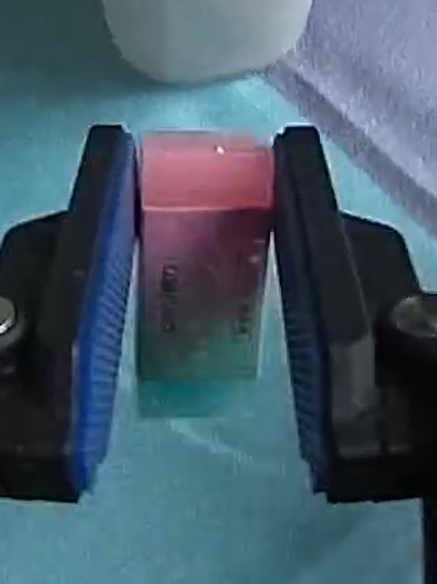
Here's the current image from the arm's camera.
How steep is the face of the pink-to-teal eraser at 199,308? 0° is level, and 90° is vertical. 63°
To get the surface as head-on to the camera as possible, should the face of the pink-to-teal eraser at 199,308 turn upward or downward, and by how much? Turn it up by 48°
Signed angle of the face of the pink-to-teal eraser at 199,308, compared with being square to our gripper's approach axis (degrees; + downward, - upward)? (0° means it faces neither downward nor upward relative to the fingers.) 8
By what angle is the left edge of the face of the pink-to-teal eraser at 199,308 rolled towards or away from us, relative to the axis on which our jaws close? Towards by 4°
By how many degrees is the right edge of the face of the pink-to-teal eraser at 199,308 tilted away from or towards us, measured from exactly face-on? Away by 6°
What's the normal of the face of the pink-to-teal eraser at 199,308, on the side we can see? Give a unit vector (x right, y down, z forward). [0.09, 0.73, -0.68]
